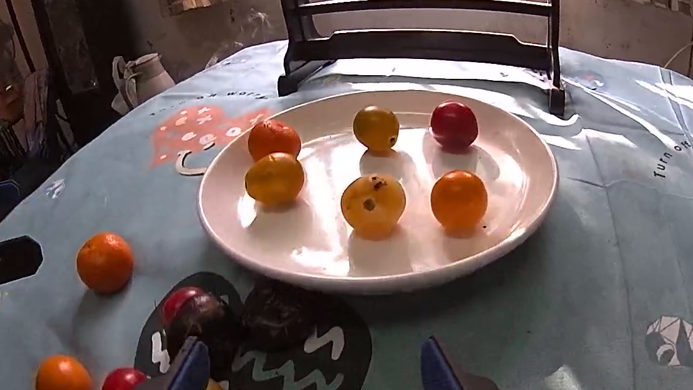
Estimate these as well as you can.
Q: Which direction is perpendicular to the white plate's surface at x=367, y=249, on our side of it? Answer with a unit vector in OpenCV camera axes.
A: [-0.16, -0.81, -0.56]
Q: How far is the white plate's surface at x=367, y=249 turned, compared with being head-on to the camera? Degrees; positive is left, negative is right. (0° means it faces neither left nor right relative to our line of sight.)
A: 10
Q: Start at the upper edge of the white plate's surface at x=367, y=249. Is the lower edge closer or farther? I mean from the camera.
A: Closer
